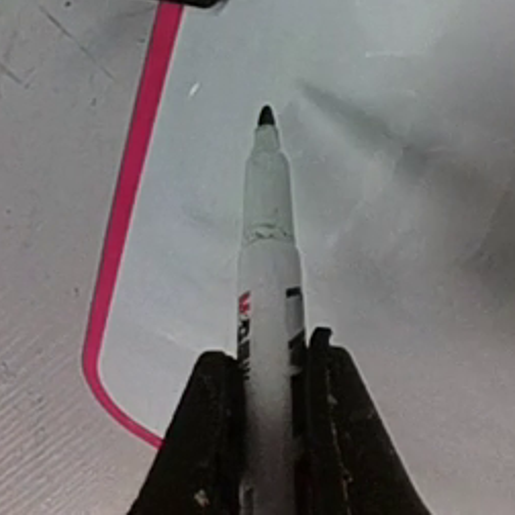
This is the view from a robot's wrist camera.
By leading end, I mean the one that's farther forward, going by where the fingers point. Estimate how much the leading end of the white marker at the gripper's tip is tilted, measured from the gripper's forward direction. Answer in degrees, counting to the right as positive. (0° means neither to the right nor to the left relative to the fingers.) -1
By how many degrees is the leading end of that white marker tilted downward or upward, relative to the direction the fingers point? up by 4°
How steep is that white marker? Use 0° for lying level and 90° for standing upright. 28°
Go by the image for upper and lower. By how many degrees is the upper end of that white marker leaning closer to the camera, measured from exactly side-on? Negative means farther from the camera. -41
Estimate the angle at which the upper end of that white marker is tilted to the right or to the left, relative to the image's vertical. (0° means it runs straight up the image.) left by 1°
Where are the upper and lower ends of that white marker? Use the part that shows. 265,107 and 274,514
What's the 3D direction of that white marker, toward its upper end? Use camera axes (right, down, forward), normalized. x=0.00, y=-0.75, z=0.66
